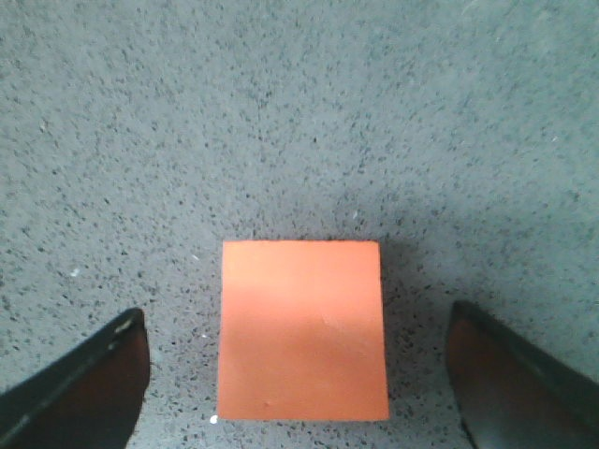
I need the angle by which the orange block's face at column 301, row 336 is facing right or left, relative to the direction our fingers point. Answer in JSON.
{"direction": "right", "degrees": 4}
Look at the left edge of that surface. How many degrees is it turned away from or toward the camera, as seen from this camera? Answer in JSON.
{"direction": "toward", "degrees": 2}
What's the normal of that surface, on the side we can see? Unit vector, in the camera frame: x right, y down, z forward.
(0.03, -0.32, -0.95)
